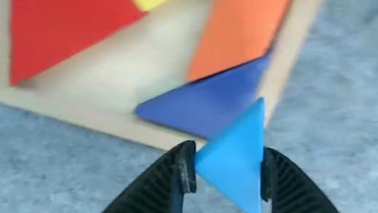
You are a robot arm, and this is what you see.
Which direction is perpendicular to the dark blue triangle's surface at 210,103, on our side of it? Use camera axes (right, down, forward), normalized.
x=-0.18, y=0.48, z=-0.86

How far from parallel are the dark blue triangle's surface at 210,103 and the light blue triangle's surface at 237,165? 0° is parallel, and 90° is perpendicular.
18°.

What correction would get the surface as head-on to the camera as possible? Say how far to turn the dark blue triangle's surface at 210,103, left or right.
Turn it right by 8°.

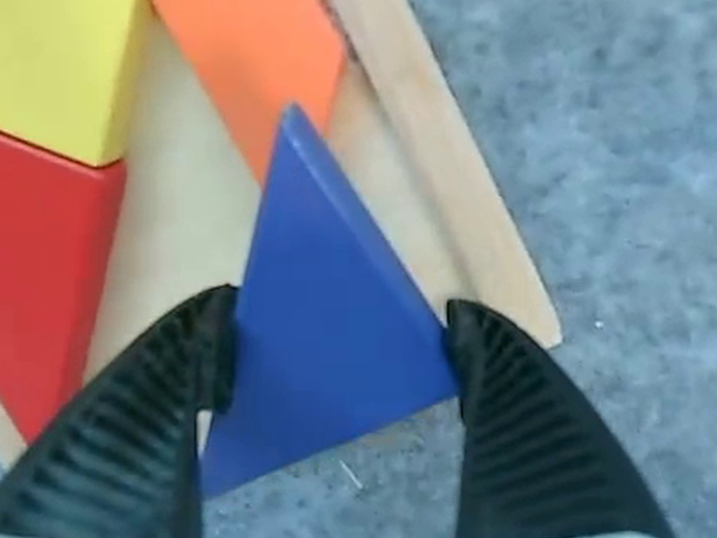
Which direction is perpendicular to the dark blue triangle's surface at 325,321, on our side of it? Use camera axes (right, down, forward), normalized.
x=-0.19, y=0.44, z=-0.88

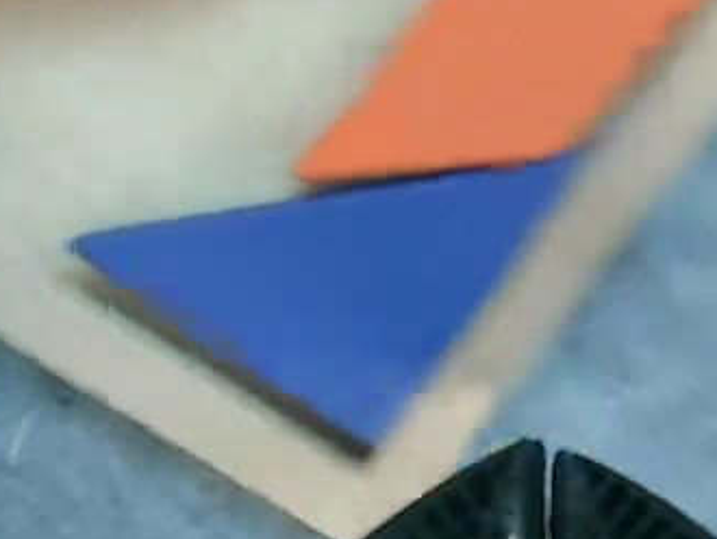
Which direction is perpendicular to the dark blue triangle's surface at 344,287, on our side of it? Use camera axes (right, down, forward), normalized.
x=-0.20, y=0.19, z=-0.96

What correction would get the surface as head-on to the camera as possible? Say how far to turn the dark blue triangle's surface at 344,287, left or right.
Turn it right by 13°.

